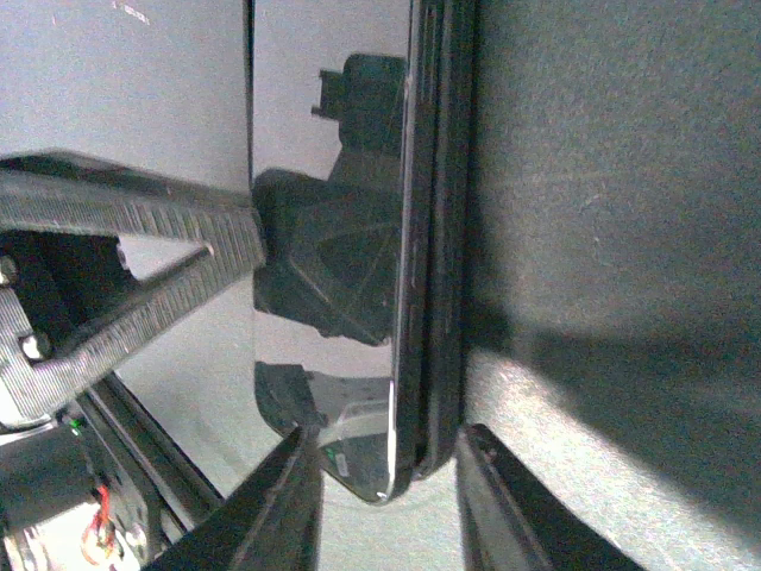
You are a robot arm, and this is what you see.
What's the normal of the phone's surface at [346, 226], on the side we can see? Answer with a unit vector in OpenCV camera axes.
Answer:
[-0.68, 0.09, -0.72]
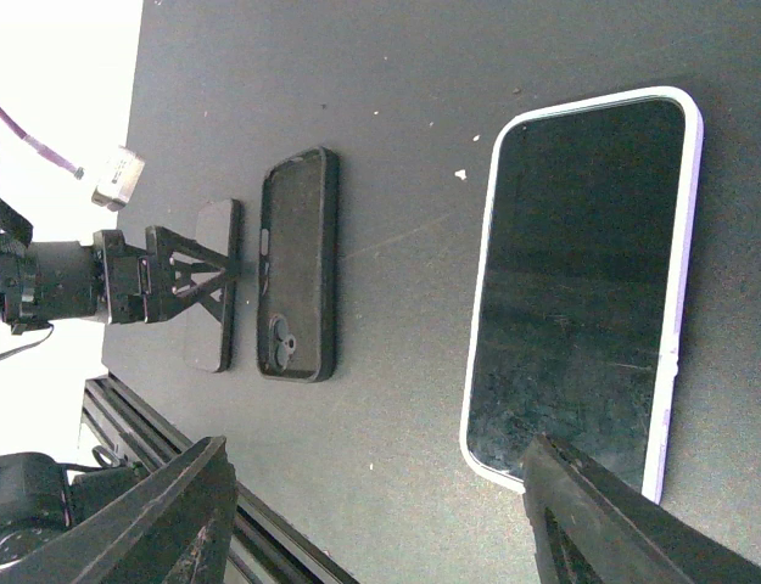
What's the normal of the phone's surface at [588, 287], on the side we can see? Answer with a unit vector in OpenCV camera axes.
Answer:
[-0.71, -0.08, -0.70]
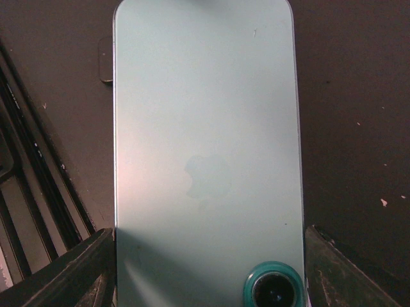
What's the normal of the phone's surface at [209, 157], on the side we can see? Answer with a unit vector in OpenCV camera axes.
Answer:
[0.00, -0.07, -1.00]
